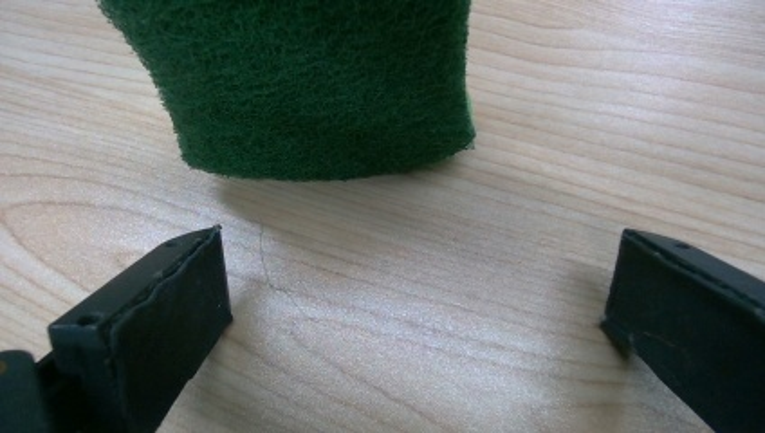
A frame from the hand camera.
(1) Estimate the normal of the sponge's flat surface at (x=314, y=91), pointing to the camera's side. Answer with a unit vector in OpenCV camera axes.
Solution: x=0.04, y=0.90, z=-0.43
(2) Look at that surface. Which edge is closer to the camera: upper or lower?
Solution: upper
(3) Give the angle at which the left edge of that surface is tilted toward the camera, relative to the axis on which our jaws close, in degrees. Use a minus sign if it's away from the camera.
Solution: 2
